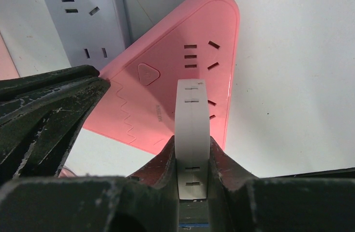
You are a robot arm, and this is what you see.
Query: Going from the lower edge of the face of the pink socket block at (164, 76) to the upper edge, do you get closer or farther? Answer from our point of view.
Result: closer
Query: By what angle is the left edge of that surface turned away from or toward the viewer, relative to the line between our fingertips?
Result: toward by 3 deg
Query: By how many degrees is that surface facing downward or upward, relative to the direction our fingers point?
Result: up by 13 deg
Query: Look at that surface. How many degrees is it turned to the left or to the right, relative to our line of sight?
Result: left by 4 deg
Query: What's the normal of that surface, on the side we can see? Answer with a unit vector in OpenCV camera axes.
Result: [-0.01, 0.61, -0.79]
